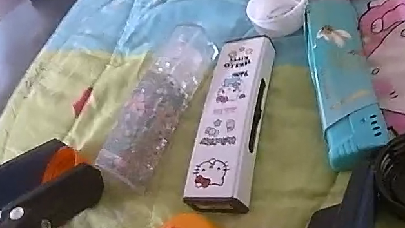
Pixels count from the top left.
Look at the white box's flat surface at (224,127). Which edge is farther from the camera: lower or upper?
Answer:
upper
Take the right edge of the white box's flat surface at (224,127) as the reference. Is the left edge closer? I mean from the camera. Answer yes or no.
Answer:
no
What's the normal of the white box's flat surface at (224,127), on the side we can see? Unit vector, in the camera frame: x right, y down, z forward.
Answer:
x=-0.51, y=-0.55, z=-0.66
